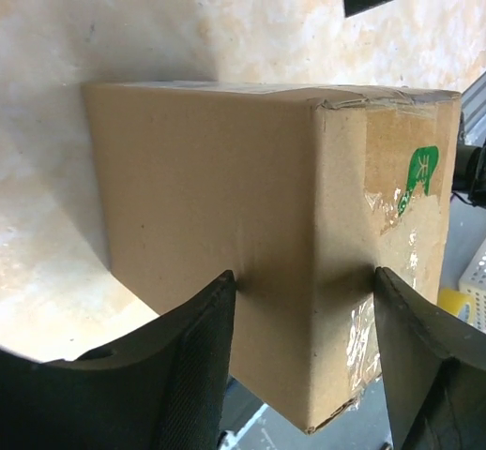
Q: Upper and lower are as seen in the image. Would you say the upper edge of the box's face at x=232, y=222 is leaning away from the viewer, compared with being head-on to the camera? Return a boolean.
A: false
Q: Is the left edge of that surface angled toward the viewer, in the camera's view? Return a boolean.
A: false
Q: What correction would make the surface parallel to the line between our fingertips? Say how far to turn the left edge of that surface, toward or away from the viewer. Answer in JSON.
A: {"turn": "toward", "degrees": 45}
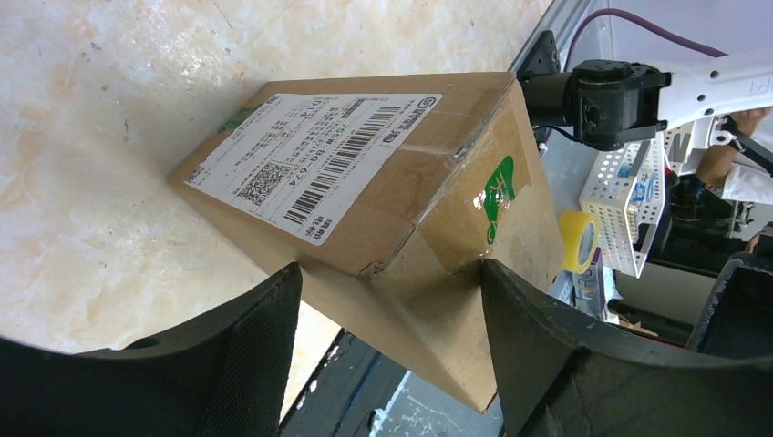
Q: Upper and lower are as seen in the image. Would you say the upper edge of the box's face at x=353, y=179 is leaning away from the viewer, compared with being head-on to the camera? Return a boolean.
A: true
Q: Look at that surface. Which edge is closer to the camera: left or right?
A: right
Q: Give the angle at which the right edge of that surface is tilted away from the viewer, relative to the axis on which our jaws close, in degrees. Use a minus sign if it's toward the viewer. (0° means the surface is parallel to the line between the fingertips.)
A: -27
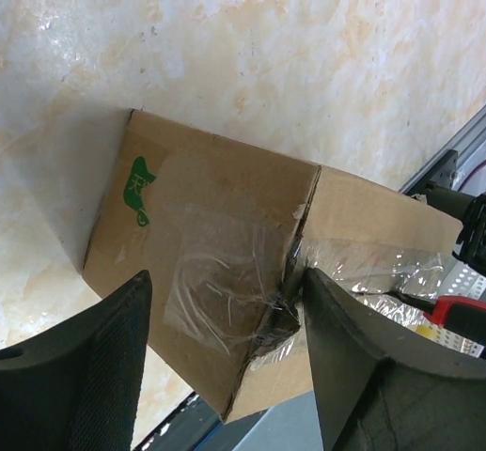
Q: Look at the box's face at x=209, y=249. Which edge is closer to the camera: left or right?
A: right
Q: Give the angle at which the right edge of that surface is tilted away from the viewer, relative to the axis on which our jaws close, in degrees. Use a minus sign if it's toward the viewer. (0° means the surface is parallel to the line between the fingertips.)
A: -43
